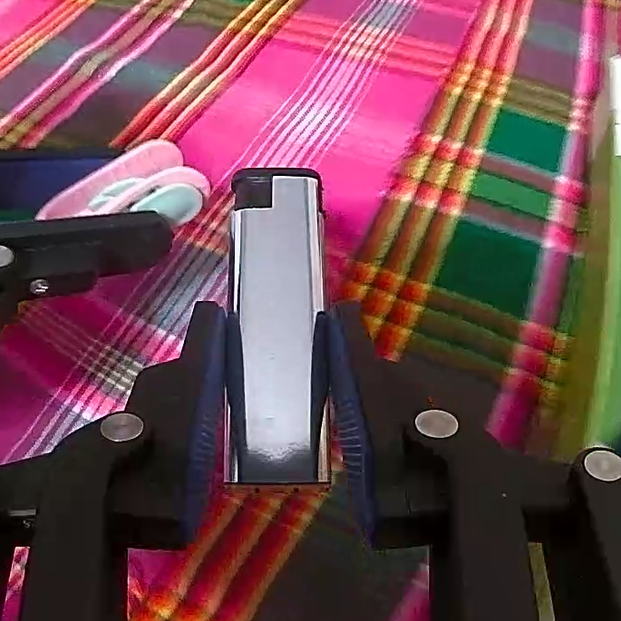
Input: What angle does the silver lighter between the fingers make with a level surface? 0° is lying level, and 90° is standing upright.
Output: 10 degrees
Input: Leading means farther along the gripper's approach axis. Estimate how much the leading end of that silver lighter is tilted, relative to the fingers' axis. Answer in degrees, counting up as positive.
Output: 43
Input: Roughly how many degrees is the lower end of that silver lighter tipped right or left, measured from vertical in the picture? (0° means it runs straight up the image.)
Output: 0 degrees
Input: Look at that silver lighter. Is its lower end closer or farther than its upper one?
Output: Closer
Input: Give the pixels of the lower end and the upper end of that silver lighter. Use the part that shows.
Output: (277, 486) and (276, 168)
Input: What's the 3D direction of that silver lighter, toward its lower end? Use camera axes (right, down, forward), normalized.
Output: (0.03, 0.95, -0.31)
